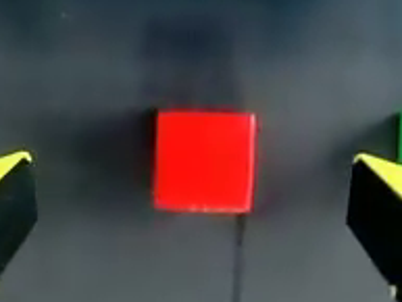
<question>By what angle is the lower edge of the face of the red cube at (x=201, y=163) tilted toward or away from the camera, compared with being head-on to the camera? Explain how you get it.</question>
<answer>Normal (right, down, forward): [0.05, 0.11, -0.99]
Result: Away by 8 deg</answer>
